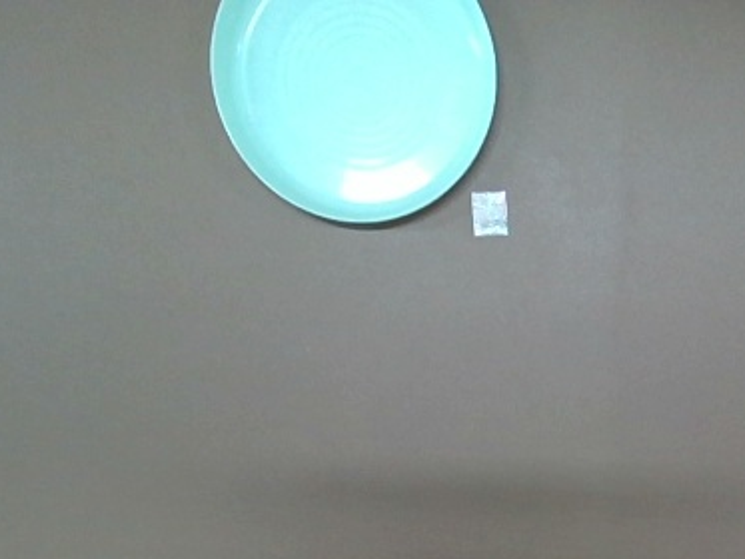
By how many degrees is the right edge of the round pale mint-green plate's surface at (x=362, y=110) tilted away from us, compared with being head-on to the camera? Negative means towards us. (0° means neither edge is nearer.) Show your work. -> Normal (right, down, forward): [-0.19, -0.04, -0.98]
Result: -11
